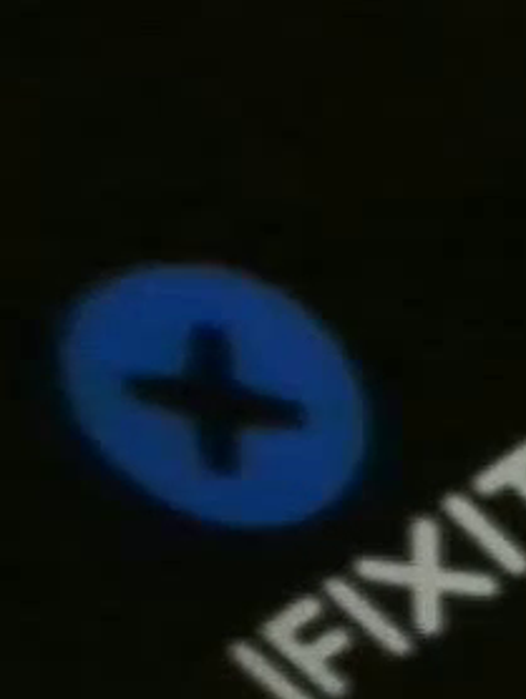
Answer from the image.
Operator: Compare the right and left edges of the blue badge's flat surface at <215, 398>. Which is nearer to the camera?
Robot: the right edge
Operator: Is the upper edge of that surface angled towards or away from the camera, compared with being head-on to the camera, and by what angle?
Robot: 23° towards the camera
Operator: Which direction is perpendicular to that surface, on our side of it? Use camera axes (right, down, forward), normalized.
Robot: [-0.44, 0.33, -0.83]
